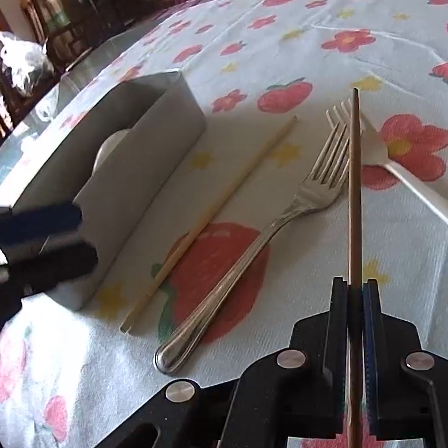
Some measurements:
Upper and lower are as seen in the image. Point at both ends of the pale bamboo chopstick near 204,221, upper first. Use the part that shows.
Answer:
296,117 and 121,331
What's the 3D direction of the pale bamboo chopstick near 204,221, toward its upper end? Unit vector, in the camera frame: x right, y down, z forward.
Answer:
(0.62, -0.75, 0.23)
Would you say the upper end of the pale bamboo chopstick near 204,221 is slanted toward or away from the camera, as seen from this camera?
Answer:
away from the camera
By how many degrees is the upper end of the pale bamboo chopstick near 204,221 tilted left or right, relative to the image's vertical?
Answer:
39 degrees right
